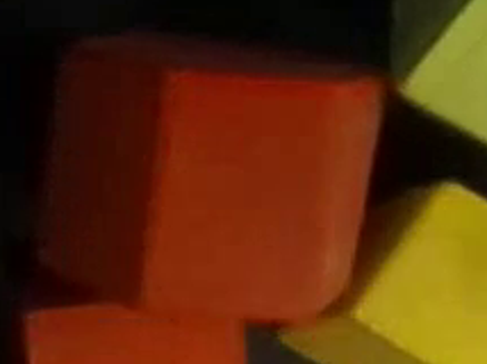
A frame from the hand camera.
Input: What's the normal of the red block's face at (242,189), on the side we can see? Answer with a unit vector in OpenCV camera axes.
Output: [0.26, 0.30, -0.92]
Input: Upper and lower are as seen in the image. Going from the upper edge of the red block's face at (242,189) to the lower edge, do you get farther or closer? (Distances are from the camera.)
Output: farther
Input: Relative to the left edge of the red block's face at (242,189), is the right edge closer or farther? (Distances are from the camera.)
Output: farther
